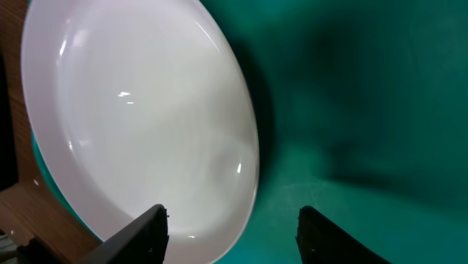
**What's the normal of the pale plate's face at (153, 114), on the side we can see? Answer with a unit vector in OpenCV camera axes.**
x=-0.43, y=0.27, z=-0.86

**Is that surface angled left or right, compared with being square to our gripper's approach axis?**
left

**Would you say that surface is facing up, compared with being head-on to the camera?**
no

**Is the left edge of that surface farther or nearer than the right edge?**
farther

